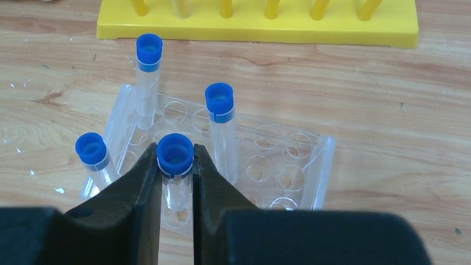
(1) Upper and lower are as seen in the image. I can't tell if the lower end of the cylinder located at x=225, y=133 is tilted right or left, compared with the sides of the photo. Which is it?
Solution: Right.
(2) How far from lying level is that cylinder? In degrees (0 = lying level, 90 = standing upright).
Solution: 73 degrees.
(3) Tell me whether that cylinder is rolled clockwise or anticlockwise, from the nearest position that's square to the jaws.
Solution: Anticlockwise.
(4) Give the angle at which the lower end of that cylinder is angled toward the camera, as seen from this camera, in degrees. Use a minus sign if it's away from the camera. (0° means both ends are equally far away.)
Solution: -61
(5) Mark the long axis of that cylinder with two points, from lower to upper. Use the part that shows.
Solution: x=232, y=184 and x=217, y=82
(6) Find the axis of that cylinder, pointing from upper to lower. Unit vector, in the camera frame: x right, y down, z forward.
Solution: x=0.05, y=0.51, z=0.86
